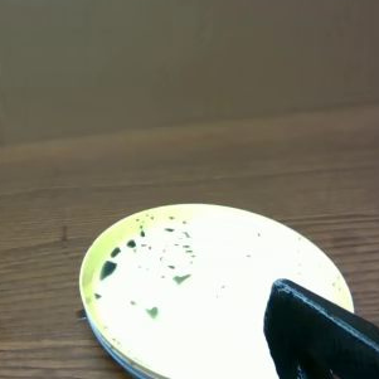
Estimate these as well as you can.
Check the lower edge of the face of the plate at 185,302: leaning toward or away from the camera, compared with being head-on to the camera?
Toward the camera.
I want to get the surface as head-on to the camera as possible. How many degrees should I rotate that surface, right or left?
Turn it 3° left.
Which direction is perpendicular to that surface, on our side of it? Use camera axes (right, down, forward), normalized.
(0.02, -0.84, -0.54)
